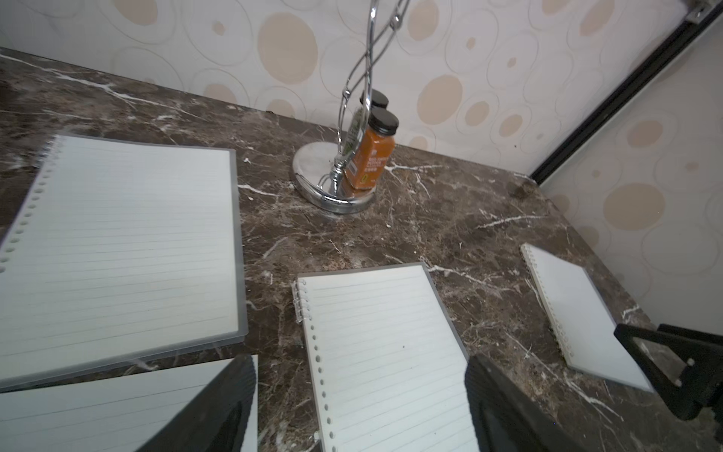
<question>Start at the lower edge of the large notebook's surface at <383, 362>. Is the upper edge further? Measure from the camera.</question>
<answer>yes</answer>
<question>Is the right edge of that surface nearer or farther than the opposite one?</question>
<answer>farther</answer>
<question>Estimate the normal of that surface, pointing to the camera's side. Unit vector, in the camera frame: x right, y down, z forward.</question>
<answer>[0.34, -0.61, -0.71]</answer>
